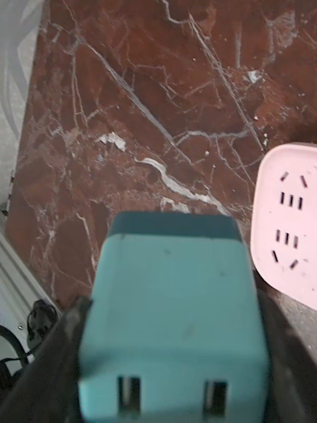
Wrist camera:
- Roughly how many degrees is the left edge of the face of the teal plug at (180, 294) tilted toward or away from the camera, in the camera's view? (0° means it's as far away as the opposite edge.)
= toward the camera by 5°
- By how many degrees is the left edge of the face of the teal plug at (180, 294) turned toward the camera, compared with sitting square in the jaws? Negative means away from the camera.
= 2
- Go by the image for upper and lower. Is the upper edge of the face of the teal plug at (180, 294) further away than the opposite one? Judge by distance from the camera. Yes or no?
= yes
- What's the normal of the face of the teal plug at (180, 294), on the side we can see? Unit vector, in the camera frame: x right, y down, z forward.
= [0.03, -0.78, -0.62]
